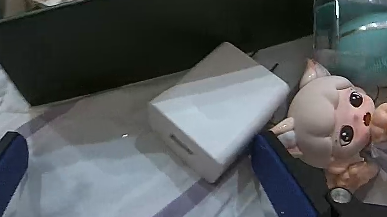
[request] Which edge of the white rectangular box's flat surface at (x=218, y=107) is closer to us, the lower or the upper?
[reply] The lower edge
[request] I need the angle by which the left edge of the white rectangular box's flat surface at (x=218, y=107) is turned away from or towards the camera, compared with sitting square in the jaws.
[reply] 4 degrees away from the camera
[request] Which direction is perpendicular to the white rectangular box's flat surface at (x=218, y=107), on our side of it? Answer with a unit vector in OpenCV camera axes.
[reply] (0.09, -0.50, -0.86)
